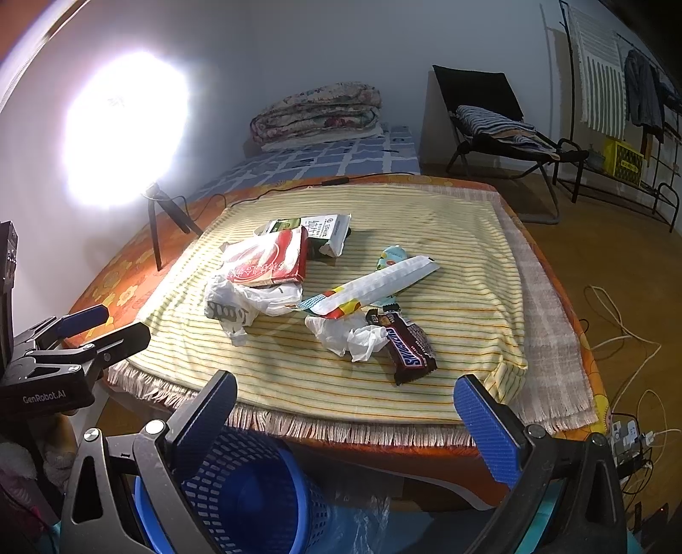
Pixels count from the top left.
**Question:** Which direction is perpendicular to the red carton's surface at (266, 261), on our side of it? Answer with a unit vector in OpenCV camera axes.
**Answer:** [-0.26, -0.59, -0.76]

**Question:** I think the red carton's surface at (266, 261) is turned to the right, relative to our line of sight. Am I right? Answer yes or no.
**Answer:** no

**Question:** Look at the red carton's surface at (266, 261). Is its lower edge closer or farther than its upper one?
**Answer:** closer

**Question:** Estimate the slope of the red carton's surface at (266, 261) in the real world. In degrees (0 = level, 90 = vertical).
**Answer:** 13 degrees

